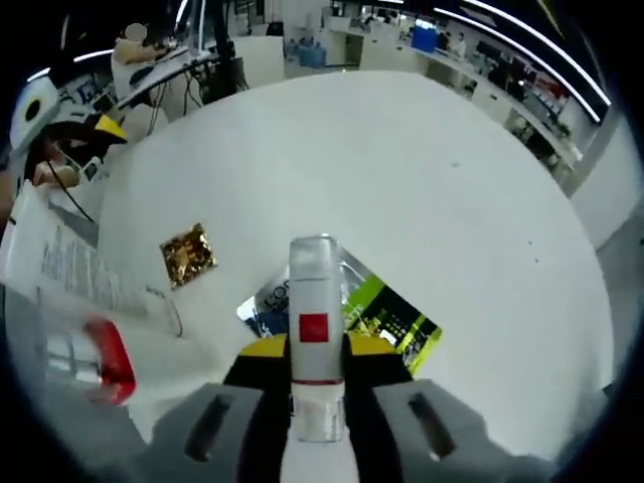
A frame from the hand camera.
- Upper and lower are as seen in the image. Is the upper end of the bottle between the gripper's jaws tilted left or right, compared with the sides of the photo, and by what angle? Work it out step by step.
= Ends: upper (314, 235); lower (316, 441)
Result: 1 degree left
